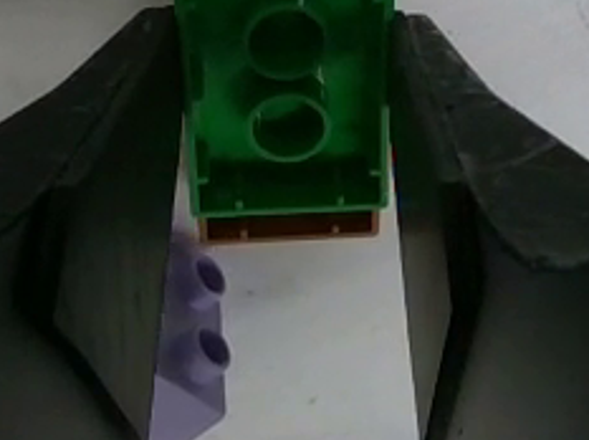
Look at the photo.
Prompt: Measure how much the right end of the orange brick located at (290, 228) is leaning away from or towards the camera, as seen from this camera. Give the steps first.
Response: Ends: right (377, 224); left (203, 232)
Axis, left to right (right, down, forward): [1.00, -0.04, 0.02]
Result: away by 1 deg

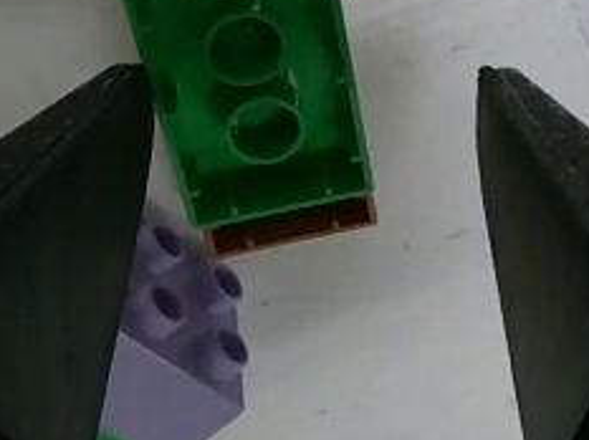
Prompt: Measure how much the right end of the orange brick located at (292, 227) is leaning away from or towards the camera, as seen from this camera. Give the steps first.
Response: Ends: right (375, 209); left (207, 245)
Axis, left to right (right, down, forward): [0.98, -0.20, -0.02]
Result: towards by 1 deg

